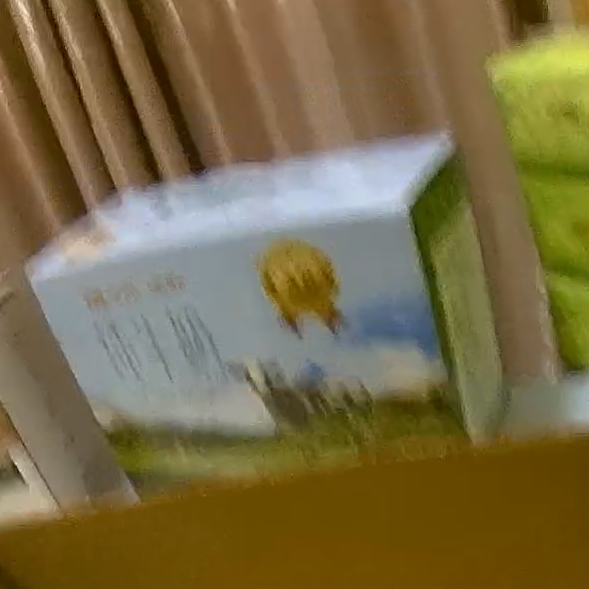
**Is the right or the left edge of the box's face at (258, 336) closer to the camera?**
Right.

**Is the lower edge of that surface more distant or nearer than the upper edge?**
More distant.

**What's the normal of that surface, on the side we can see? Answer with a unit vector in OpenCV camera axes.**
(-0.38, 0.44, -0.81)

